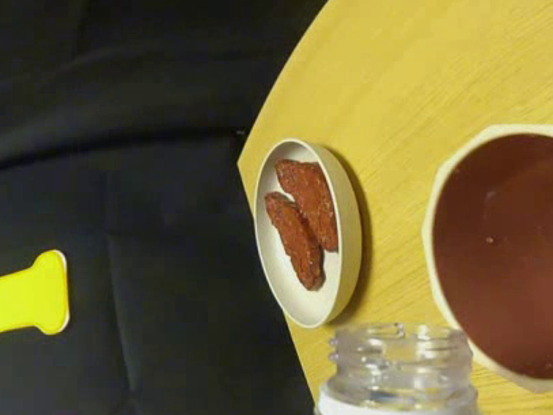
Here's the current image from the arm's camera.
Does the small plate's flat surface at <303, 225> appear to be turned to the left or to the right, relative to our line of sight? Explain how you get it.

Normal (right, down, forward): [-0.91, 0.06, -0.41]
Result: Left.

